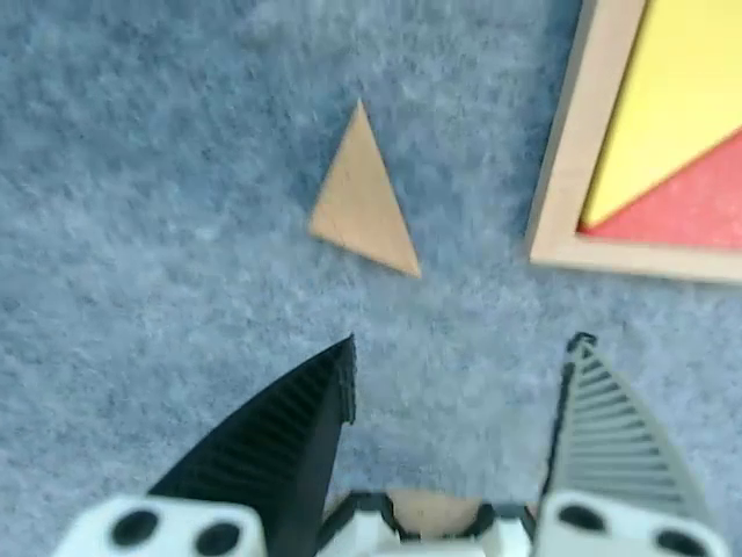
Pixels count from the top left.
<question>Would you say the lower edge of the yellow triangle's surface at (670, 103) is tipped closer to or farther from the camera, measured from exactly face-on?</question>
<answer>farther</answer>
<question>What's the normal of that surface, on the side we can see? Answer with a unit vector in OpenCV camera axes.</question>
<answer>(-0.08, 0.51, -0.86)</answer>
